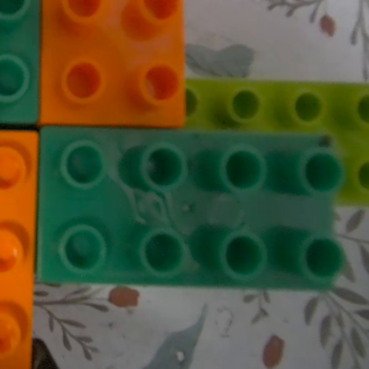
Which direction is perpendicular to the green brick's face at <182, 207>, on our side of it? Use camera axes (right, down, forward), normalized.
x=0.51, y=0.09, z=-0.86
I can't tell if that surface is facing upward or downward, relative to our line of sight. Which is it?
downward
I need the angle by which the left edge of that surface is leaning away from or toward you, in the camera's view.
31 deg toward me
